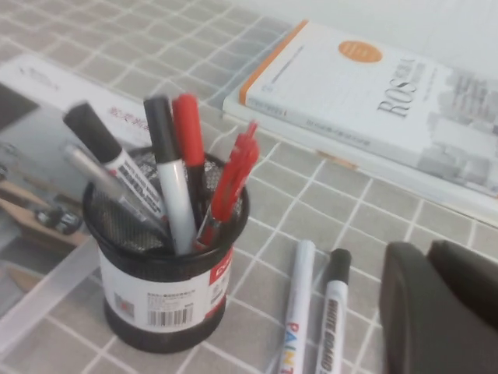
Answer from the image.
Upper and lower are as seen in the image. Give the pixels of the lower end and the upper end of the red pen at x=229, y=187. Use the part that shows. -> x=201, y=249 and x=258, y=124
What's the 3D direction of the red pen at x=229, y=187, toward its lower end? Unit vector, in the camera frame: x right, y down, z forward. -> (-0.41, 0.88, 0.26)
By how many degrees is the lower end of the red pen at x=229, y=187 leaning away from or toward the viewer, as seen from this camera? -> 16 deg away.
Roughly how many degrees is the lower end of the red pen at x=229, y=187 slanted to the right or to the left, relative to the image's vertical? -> 24 deg left.
